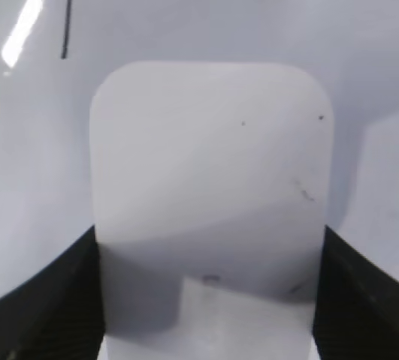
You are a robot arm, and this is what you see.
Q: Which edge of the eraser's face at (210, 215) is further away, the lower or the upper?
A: Lower.
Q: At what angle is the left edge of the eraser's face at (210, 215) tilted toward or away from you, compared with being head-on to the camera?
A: 1 degree away.
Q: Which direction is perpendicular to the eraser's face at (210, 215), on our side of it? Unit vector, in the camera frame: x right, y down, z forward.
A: (-0.05, 0.18, -0.98)
